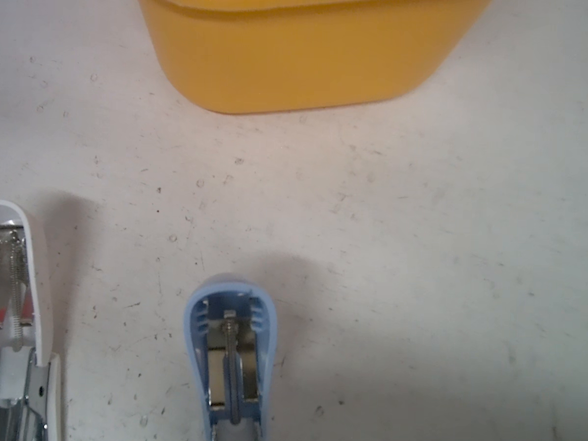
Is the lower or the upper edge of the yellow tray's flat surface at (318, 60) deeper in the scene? the lower edge
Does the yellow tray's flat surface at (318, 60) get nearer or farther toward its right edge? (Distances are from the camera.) farther
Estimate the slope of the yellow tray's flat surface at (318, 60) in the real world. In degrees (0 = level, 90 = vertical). 80°
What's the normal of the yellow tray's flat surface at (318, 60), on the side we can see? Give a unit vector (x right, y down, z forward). [0.10, 0.97, -0.24]
